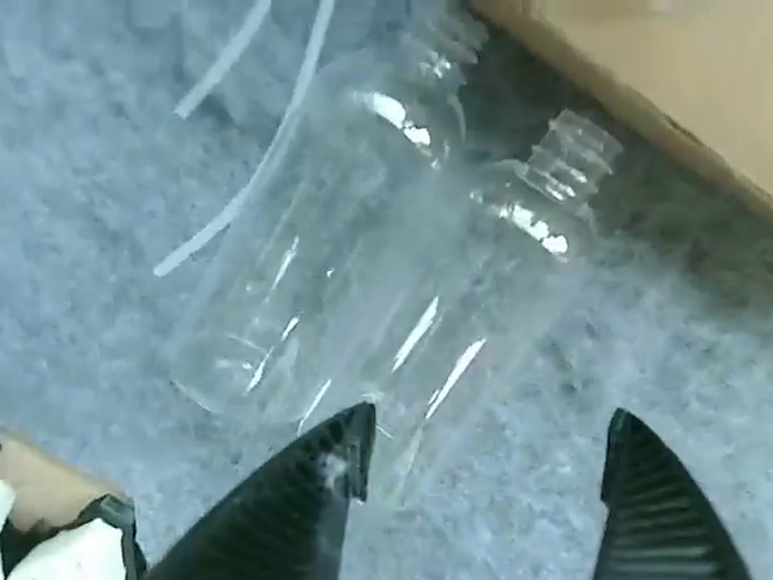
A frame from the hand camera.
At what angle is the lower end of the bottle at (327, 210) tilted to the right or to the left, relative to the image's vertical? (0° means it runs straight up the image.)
32 degrees left
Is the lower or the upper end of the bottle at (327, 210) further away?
Lower
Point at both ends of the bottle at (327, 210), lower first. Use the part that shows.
(204, 406) and (454, 3)
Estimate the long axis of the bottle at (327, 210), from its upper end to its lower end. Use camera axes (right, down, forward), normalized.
[-0.54, 0.80, 0.27]
